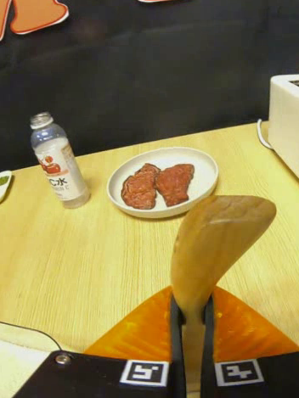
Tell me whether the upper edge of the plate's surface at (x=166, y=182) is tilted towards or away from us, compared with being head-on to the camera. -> Away from us.
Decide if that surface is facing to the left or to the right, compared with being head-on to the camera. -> To the left.
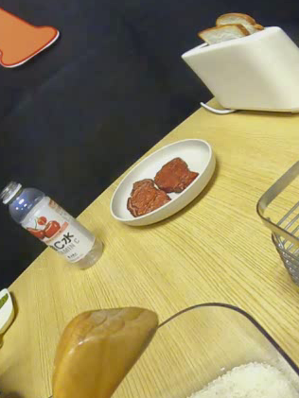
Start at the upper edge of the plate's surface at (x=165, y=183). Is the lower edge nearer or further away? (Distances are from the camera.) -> Nearer.
